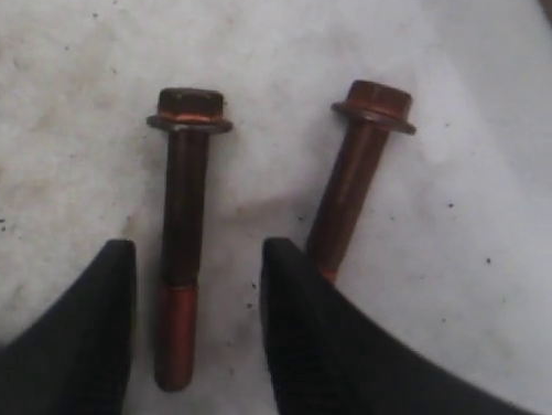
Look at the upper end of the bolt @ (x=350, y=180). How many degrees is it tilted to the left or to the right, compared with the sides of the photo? right by 20 degrees
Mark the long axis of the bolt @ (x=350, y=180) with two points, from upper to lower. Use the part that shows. (x=385, y=85) and (x=316, y=274)
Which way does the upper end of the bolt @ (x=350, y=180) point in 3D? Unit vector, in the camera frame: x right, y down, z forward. (0.33, -0.92, -0.21)
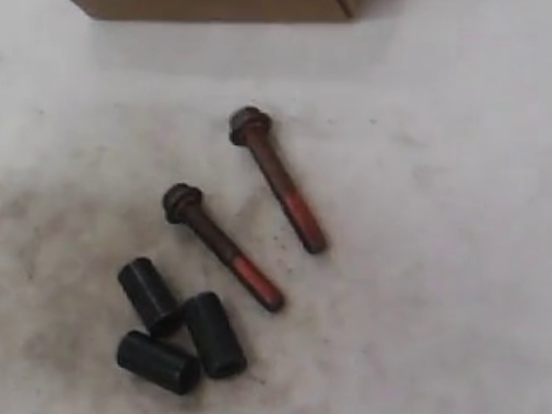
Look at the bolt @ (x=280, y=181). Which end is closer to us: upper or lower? lower
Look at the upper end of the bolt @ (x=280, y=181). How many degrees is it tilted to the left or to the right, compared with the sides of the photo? left by 29 degrees
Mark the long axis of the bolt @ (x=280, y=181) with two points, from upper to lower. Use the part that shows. (x=240, y=110) and (x=321, y=252)
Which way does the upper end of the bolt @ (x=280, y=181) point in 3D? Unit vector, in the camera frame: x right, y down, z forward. (-0.43, -0.79, 0.44)
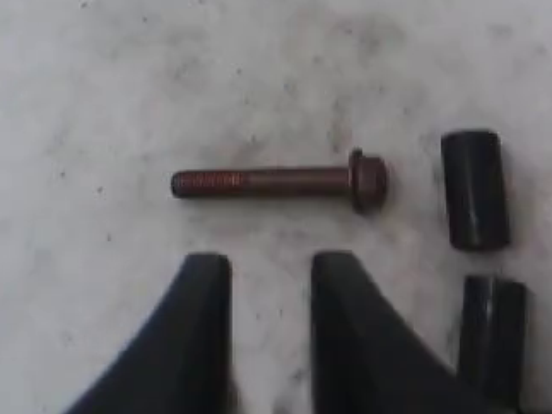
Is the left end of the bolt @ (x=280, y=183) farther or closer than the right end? farther
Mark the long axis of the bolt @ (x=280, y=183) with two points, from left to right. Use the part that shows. (x=171, y=187) and (x=389, y=179)
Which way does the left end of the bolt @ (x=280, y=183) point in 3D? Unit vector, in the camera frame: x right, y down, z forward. (-0.95, 0.03, 0.30)
